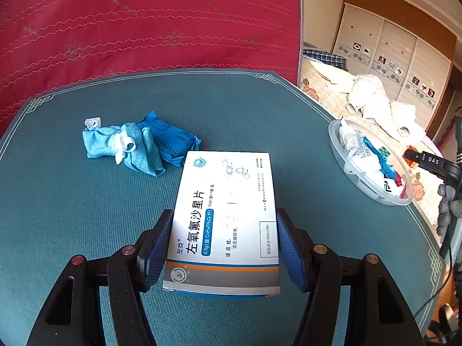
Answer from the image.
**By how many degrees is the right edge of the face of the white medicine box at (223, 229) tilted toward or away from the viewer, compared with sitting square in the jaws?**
0°

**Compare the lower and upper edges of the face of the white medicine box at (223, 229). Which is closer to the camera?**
lower

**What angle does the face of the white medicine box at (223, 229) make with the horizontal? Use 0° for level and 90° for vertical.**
10°

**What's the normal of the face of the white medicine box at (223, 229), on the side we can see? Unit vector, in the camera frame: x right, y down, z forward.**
x=0.04, y=-0.61, z=-0.79

